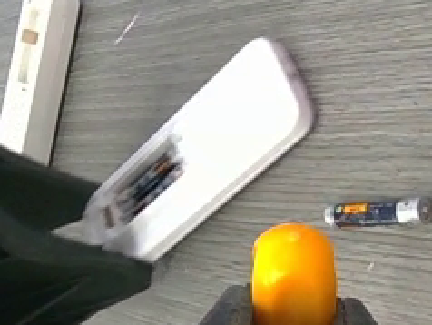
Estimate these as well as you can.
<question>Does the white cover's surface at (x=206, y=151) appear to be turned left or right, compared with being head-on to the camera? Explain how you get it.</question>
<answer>Normal (right, down, forward): [-0.68, -0.24, -0.70]
Result: Left</answer>
